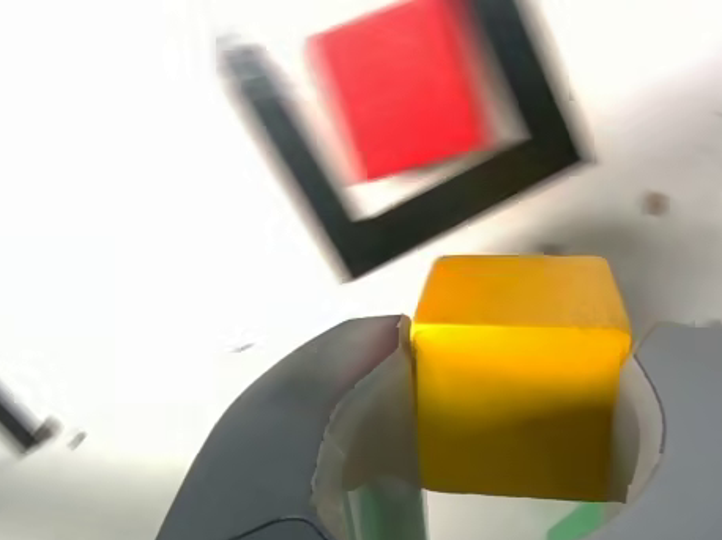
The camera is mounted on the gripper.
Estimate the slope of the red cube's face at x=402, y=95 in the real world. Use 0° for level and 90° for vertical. 1 degree.
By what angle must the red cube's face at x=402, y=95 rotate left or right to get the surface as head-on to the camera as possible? Turn it right by 7 degrees.
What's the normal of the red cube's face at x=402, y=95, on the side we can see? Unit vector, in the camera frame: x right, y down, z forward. (-0.18, 0.30, -0.94)
